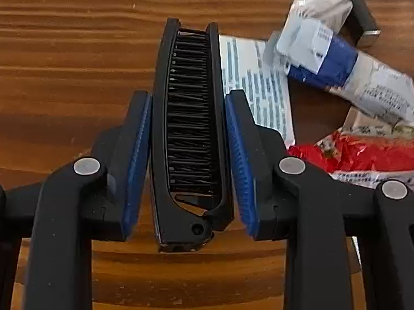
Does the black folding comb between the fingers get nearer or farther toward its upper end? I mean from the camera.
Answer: farther
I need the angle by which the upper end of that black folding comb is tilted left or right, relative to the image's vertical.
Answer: 0 deg
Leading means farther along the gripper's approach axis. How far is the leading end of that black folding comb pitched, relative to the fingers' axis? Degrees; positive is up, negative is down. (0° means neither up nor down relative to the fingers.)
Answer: 20
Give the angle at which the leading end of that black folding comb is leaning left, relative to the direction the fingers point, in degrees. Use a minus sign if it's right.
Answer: -1
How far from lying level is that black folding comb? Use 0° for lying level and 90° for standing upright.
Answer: 9 deg
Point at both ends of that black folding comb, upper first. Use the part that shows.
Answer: (189, 18) and (190, 251)
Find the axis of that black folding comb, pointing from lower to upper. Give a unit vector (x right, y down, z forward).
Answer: [-0.04, -0.86, 0.51]
